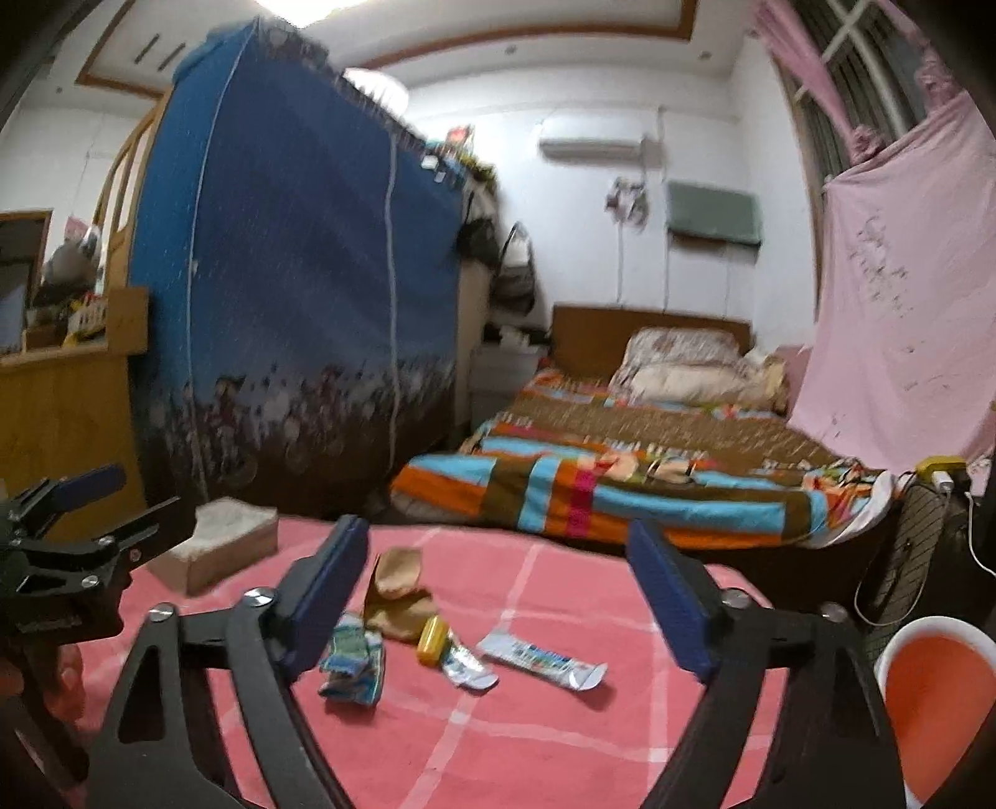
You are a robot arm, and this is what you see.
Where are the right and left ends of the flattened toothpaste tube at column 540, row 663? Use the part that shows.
column 601, row 686 and column 480, row 636
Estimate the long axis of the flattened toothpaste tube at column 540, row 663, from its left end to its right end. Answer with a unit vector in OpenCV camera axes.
(0.78, 0.03, -0.63)
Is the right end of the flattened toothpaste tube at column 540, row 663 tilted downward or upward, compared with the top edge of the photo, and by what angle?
23° downward
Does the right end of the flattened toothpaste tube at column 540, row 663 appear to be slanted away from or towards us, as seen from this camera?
towards us
